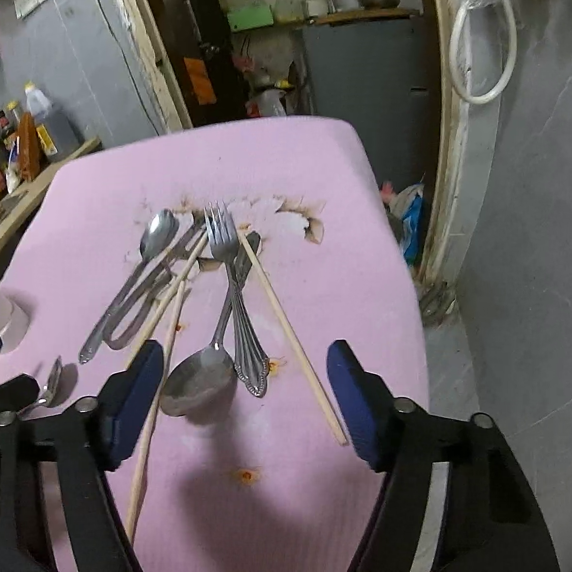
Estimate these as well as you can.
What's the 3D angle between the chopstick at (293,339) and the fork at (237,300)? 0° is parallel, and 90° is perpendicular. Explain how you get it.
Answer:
Ends: upper (239,232); lower (344,445)
Axis, lower to upper (right, down, forward): [-0.38, -0.66, 0.65]
Other ends: upper (217,203); lower (259,397)
Other axis, lower to upper: [-0.27, -0.68, 0.68]
Result: 7°
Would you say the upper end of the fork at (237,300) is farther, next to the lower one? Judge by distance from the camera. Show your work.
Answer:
Ends: upper (217,203); lower (259,397)
Axis, lower to upper (right, down, forward): [-0.27, -0.68, 0.68]
Result: yep
